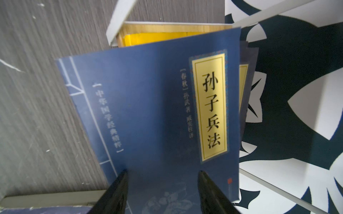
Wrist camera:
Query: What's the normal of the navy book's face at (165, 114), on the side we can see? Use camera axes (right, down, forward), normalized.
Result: (0.36, 0.22, -0.91)
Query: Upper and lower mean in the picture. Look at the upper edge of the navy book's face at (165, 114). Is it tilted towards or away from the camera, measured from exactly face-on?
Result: towards
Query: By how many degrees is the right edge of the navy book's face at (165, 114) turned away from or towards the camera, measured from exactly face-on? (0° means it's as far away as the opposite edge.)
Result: 19° away
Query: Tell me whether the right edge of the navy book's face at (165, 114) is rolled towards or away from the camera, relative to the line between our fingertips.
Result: away
